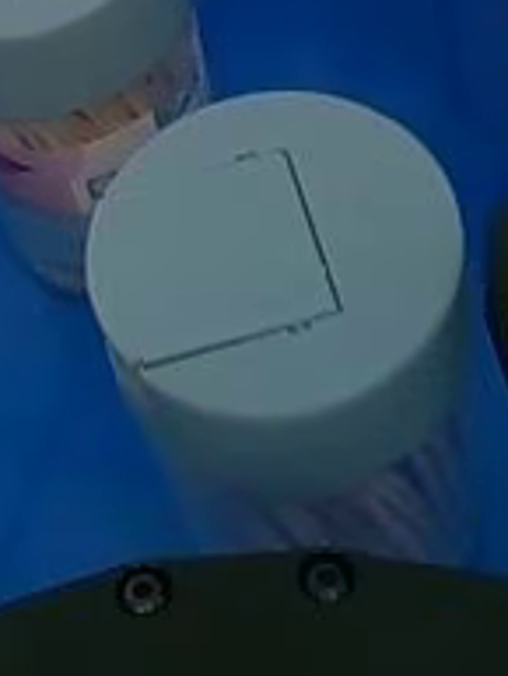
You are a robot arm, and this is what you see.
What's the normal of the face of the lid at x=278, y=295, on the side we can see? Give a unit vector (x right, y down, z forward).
x=-0.12, y=-0.47, z=-0.87
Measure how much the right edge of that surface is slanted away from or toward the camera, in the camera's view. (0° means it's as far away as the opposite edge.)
7° toward the camera
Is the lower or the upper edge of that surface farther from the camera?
The upper edge
